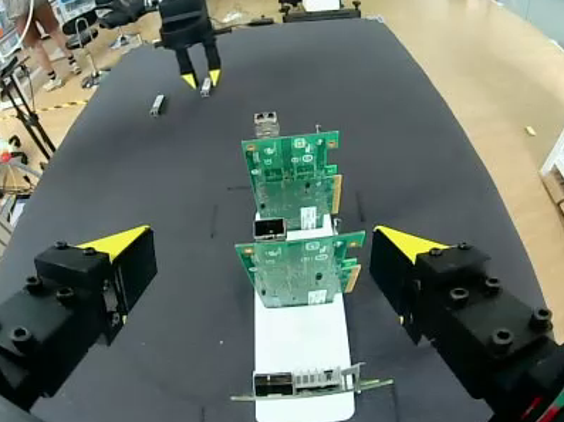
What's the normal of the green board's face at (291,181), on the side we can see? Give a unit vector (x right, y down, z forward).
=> [0.10, 0.85, -0.52]
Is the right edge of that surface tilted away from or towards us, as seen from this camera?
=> away
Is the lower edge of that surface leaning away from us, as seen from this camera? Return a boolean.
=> true
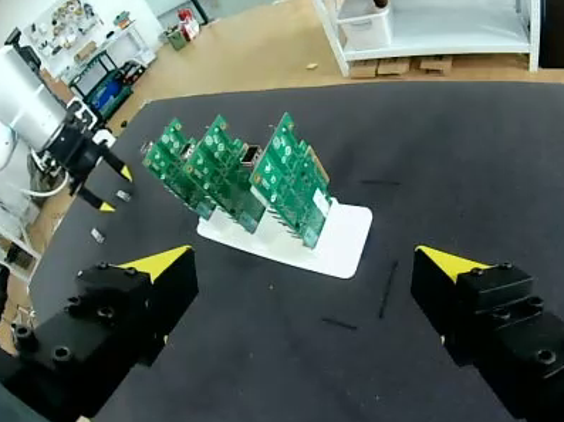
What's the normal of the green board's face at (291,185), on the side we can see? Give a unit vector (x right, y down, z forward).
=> [0.80, 0.16, -0.58]
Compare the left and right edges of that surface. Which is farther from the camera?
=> right
